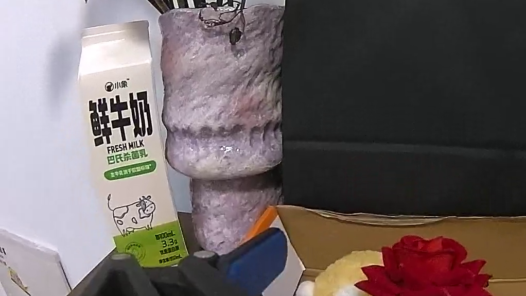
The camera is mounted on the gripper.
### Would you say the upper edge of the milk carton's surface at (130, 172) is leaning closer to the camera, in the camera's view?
yes

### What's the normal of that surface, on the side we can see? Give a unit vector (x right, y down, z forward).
[0.31, 0.25, -0.92]

